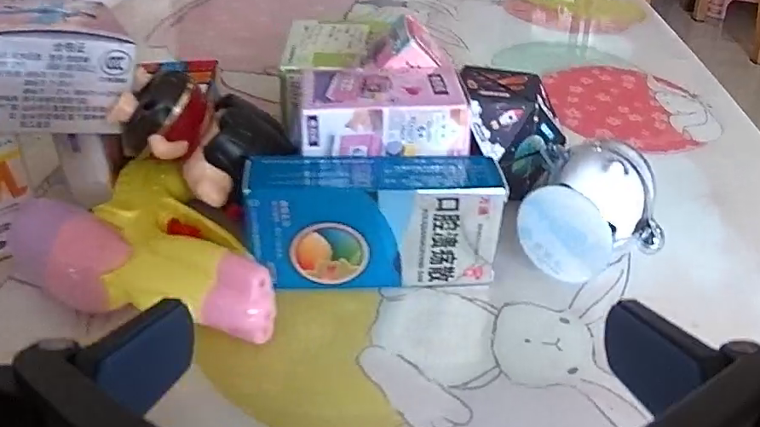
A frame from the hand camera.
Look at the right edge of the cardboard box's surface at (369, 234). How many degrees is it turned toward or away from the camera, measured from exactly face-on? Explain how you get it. Normal (right, down, forward): (0.05, 0.41, -0.91)
Result: Away by 2°
